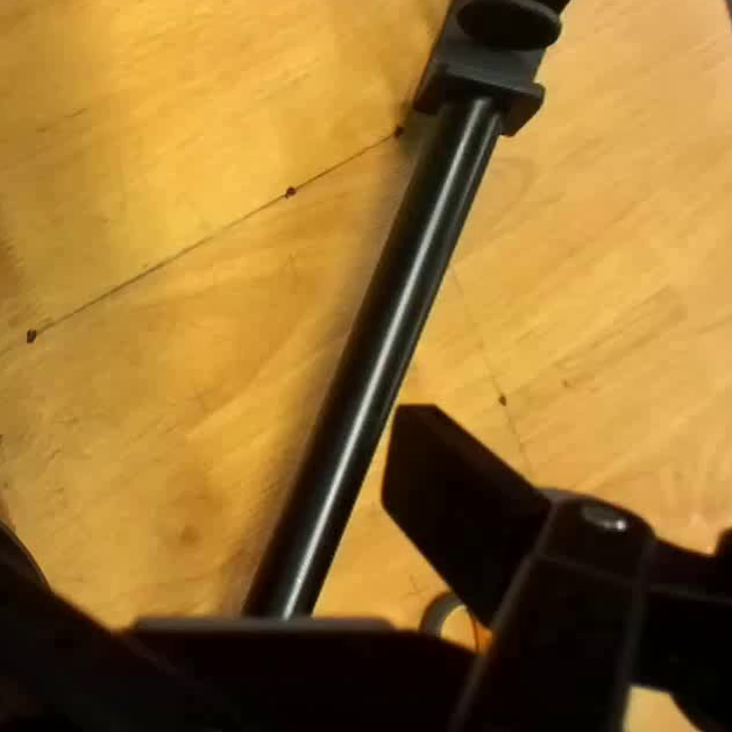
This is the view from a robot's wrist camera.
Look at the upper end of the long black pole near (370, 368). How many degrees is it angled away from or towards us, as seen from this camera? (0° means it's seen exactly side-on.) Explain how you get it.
Ends: upper (478, 95); lower (269, 626)
Axis, lower to upper (right, down, forward): [0.35, -0.93, 0.11]
Result: 7° away from us

